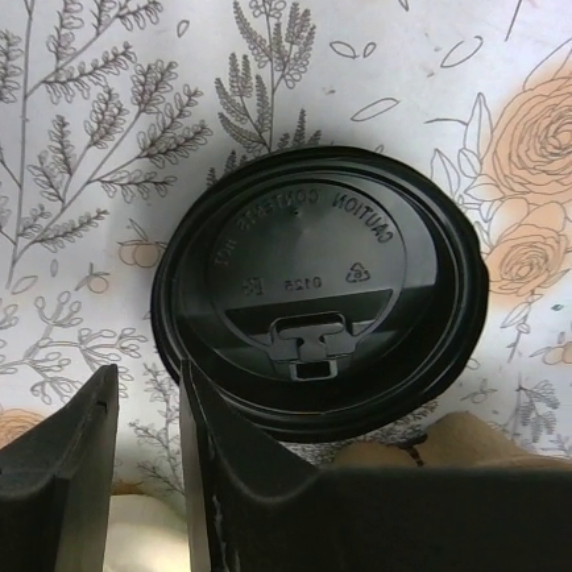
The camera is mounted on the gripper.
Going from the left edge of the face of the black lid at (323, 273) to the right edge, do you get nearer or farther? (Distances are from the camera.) farther
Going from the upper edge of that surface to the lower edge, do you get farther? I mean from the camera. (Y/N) Y
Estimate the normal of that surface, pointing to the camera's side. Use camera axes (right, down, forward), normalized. [0.10, 0.51, -0.85]
